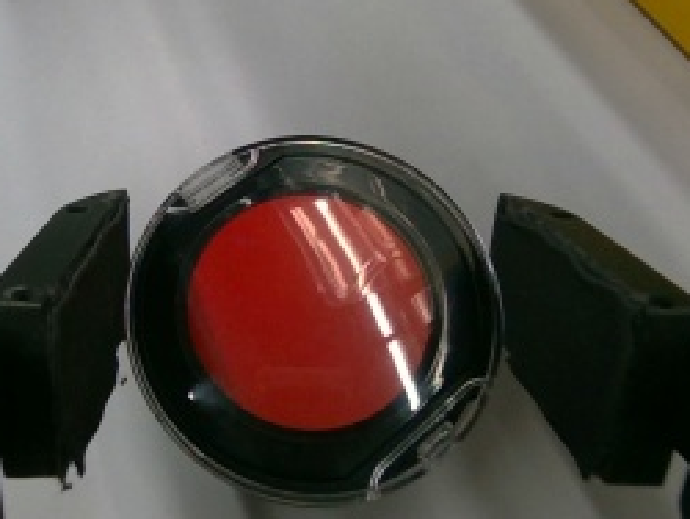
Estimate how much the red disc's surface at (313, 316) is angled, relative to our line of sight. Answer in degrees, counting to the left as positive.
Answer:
-4
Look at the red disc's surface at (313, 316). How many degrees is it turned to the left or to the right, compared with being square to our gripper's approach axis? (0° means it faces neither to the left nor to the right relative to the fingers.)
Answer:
4° to the left.
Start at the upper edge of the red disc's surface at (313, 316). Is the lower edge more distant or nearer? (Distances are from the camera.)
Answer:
Nearer.
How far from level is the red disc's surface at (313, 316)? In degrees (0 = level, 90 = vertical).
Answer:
1°.
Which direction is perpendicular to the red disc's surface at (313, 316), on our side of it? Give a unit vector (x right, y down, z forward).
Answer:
(0.11, -0.36, -0.93)
